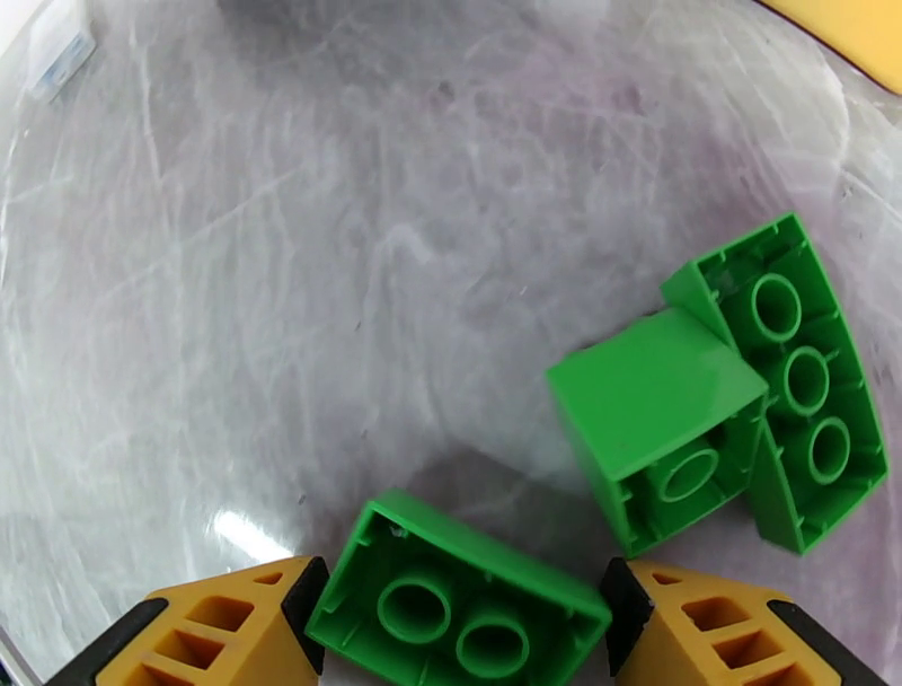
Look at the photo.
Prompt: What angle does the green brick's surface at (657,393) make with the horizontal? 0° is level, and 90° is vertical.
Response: 49 degrees.

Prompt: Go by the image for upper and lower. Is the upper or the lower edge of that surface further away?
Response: Upper.

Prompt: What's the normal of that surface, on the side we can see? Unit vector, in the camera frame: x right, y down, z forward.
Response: x=-0.35, y=-0.78, z=-0.51

